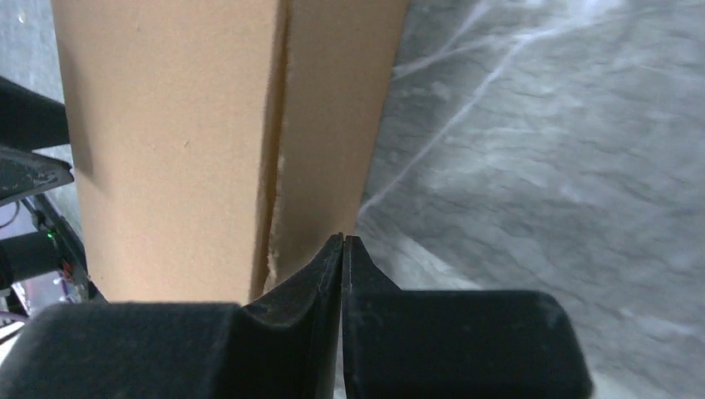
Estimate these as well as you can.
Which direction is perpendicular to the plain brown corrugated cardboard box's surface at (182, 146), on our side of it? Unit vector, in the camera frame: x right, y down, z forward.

(-0.61, 0.22, -0.76)

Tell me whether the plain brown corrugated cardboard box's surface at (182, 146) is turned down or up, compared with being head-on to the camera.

down

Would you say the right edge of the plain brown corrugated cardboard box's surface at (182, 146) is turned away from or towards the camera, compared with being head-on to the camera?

towards the camera

